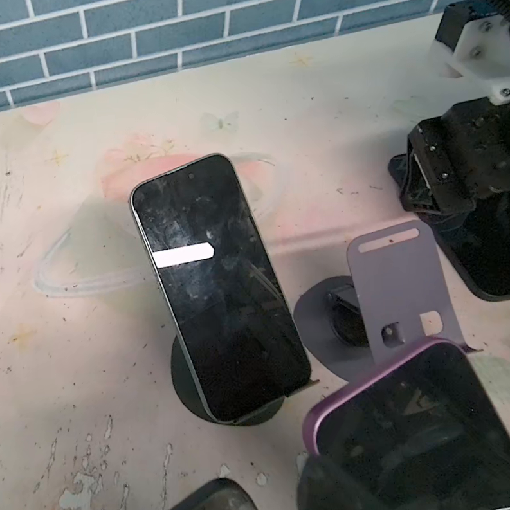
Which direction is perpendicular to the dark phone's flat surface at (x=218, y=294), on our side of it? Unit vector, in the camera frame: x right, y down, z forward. [0.43, -0.03, -0.90]
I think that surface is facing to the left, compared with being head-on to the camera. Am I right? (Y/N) N
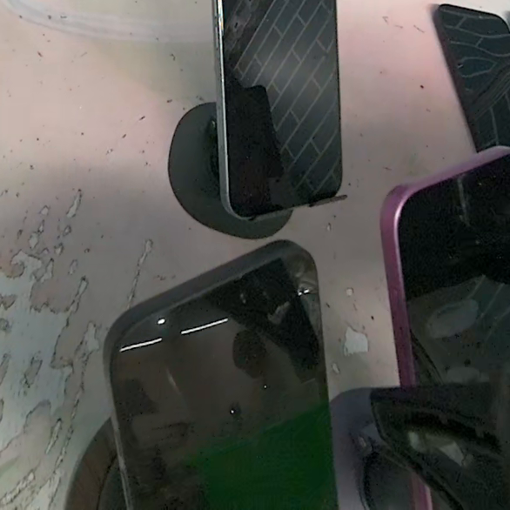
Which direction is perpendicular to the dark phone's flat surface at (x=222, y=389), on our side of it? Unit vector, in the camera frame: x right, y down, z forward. [0.53, 0.28, -0.80]
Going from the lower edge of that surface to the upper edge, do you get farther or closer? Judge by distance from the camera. Closer.
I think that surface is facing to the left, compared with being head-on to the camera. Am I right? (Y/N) N
